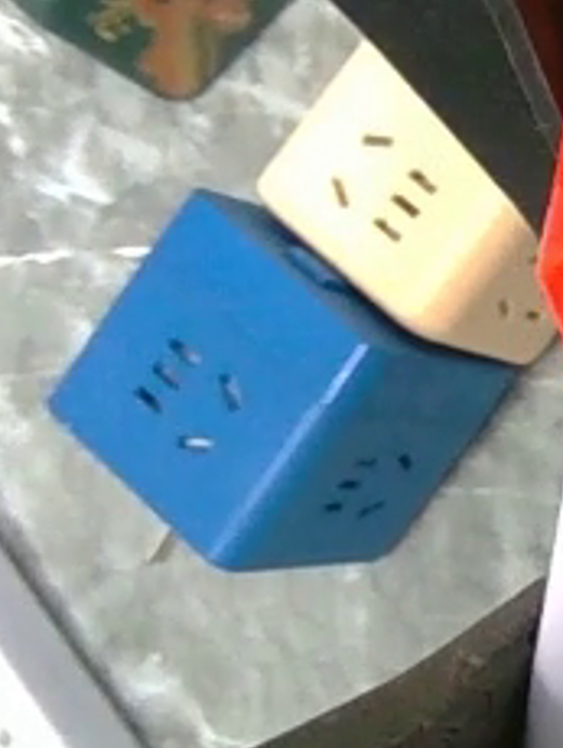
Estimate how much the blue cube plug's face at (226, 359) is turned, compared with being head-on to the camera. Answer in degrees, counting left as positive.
37
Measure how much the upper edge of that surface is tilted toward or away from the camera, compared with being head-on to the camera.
7° away from the camera.
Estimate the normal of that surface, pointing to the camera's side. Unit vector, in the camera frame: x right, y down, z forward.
[-0.57, -0.09, -0.81]
